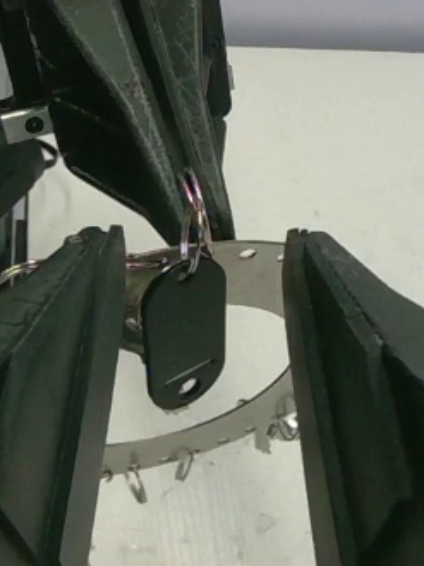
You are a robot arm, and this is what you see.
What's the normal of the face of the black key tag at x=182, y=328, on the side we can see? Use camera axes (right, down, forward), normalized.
[0.63, 0.24, -0.74]
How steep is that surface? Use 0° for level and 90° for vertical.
55 degrees
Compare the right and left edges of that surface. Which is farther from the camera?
right
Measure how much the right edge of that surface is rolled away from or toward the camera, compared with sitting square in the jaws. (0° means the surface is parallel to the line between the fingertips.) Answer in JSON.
{"direction": "away", "degrees": 39}
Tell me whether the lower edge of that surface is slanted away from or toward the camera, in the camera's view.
away
